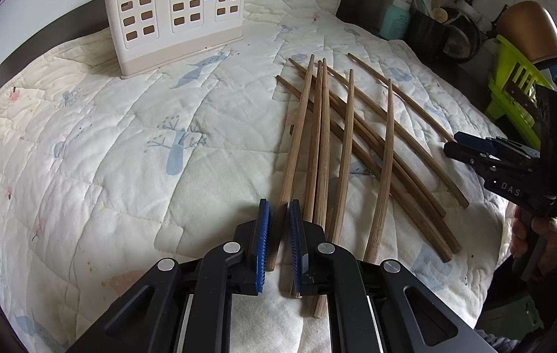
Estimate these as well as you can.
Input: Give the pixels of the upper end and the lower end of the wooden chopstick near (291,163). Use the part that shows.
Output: (313,54) and (267,270)
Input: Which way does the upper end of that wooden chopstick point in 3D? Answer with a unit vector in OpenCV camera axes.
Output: (0.20, -0.82, 0.54)
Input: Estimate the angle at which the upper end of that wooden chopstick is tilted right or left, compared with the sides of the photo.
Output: Right by 12 deg
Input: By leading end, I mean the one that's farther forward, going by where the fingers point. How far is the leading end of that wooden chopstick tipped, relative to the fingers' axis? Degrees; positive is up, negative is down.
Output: 35
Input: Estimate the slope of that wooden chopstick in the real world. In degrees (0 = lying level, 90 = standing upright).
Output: 1 deg
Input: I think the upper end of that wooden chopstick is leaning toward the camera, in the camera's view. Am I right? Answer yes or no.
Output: No
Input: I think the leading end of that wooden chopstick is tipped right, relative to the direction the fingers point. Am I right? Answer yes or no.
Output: Yes
